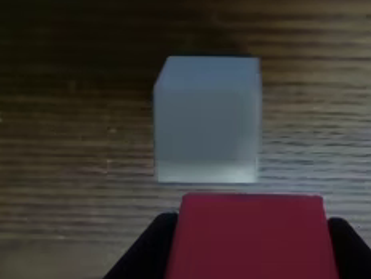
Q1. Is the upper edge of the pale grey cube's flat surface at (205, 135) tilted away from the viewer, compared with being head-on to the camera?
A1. No

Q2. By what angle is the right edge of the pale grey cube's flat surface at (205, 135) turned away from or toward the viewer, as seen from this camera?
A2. 3 deg toward the viewer

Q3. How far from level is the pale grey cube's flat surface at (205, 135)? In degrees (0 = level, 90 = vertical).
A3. 6 deg

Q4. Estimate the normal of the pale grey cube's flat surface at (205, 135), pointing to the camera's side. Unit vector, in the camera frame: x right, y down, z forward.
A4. x=-0.08, y=0.31, z=-0.95

